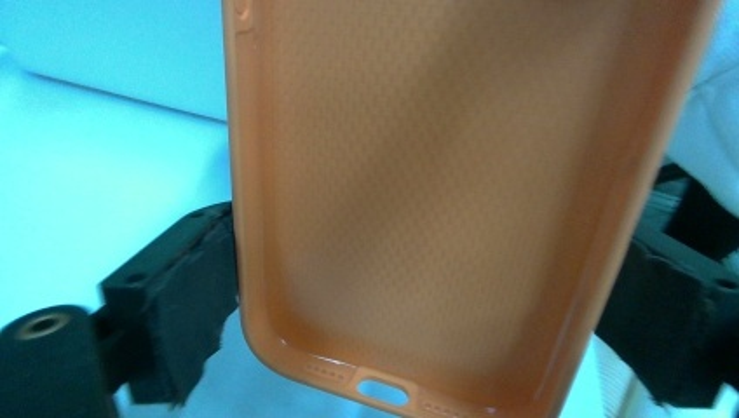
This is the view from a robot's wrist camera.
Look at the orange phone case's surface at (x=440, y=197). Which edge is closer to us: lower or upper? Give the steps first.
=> Normal (right, down, forward): [-0.25, 0.30, -0.92]
Result: The upper edge.
